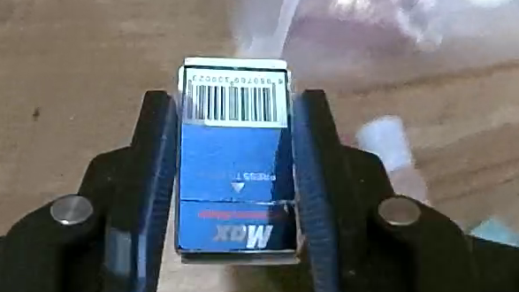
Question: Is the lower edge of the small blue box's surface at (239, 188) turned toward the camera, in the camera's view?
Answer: yep

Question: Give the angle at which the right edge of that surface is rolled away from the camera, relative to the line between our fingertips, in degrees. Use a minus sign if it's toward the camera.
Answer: 2

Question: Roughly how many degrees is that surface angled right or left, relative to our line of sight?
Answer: 3 deg right

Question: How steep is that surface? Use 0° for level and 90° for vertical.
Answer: 13 deg

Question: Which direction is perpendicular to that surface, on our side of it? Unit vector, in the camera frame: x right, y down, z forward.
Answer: [0.09, -0.31, -0.95]

